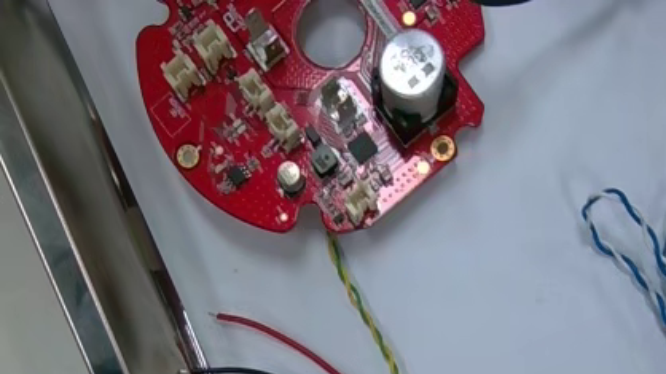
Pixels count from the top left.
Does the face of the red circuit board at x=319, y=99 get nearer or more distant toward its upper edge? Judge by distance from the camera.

More distant.

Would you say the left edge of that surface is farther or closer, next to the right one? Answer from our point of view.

Farther.

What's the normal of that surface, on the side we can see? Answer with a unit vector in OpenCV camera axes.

(-0.11, -0.35, -0.93)

